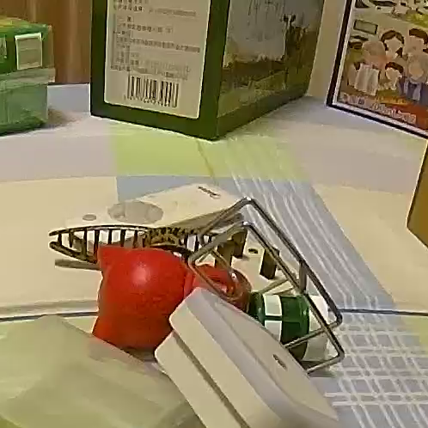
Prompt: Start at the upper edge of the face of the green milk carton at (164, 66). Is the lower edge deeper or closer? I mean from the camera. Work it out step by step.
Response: Normal (right, down, forward): x=-0.41, y=0.33, z=-0.85
Result: Deeper

